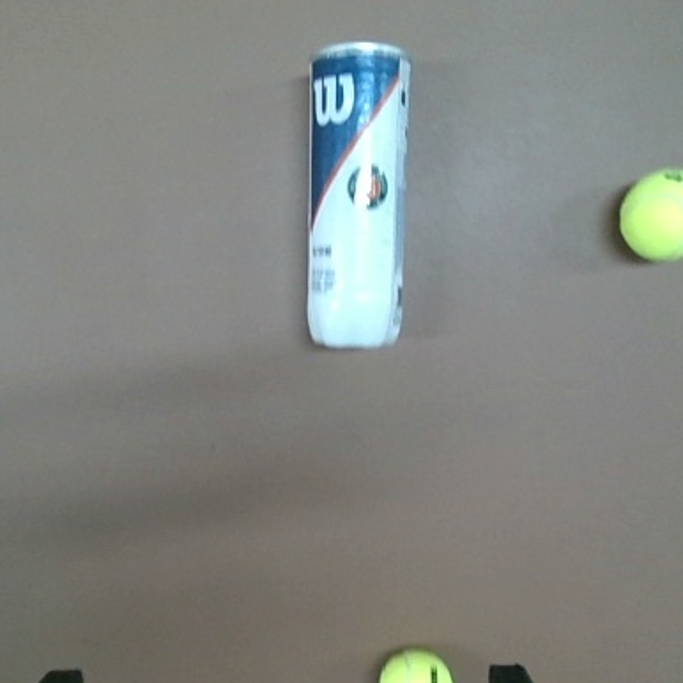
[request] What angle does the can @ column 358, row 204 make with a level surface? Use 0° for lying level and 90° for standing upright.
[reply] 3 degrees
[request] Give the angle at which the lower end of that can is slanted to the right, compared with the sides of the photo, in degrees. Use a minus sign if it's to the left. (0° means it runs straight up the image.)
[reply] -1
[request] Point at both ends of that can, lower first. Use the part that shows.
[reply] column 356, row 348 and column 359, row 43
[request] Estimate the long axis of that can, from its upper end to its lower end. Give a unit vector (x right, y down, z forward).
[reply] x=0.00, y=0.99, z=0.16
